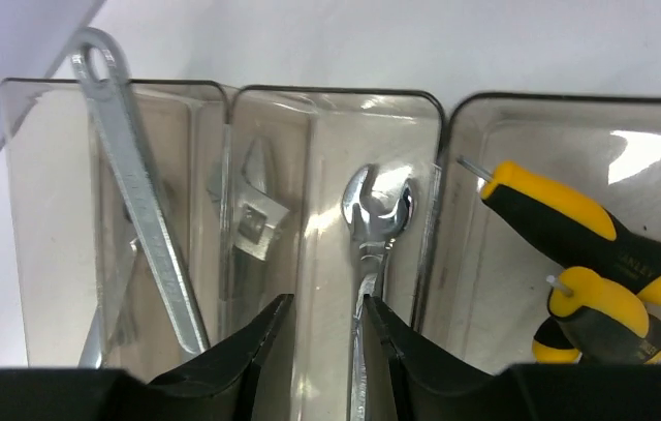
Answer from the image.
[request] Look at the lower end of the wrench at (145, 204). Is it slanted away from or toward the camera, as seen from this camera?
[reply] Away from the camera.
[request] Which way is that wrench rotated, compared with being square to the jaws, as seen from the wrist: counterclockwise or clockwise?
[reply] Counterclockwise.
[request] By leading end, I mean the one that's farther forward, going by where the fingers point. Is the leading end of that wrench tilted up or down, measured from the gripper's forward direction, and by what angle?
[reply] Up by 66 degrees.
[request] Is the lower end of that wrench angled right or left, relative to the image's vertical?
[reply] Right.
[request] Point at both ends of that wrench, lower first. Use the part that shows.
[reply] (198, 353) and (84, 29)
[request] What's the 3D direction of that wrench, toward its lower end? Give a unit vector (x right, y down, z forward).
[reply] (0.15, 0.93, 0.34)
